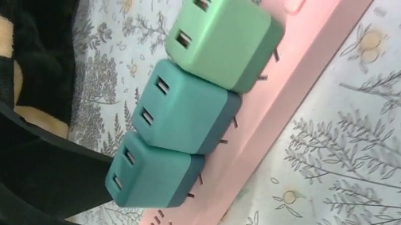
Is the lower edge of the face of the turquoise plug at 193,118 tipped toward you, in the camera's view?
no

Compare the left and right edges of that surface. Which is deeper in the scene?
right

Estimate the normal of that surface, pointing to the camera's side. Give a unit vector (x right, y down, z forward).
x=0.49, y=0.51, z=-0.71

